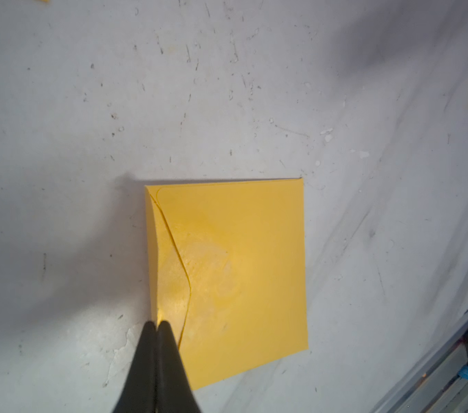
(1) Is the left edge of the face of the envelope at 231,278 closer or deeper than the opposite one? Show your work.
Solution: Normal (right, down, forward): (0.59, 0.07, -0.81)
Result: Closer
